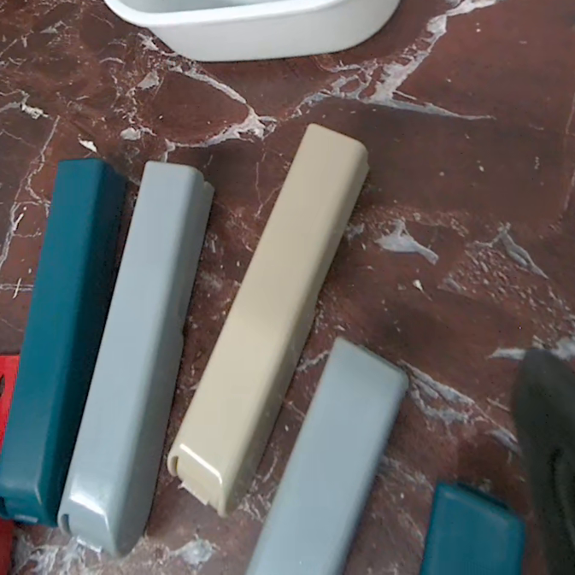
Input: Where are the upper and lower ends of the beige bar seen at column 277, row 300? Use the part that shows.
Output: column 344, row 135 and column 196, row 497
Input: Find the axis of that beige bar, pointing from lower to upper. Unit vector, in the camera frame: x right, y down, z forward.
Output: [0.43, -0.90, -0.04]
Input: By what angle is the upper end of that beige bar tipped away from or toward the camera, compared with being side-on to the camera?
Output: toward by 4°
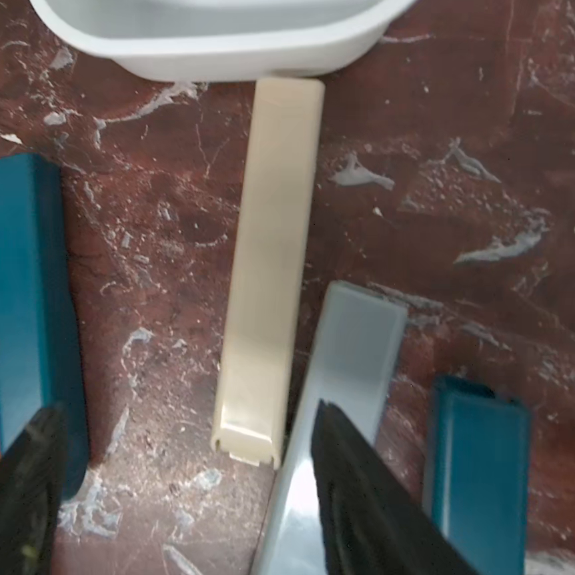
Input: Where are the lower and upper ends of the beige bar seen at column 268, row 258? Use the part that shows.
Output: column 240, row 459 and column 293, row 77
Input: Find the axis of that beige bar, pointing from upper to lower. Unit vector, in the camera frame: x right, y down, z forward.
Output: [-0.17, 0.98, 0.11]
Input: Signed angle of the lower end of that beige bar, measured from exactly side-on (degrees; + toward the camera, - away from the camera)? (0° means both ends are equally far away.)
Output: -4
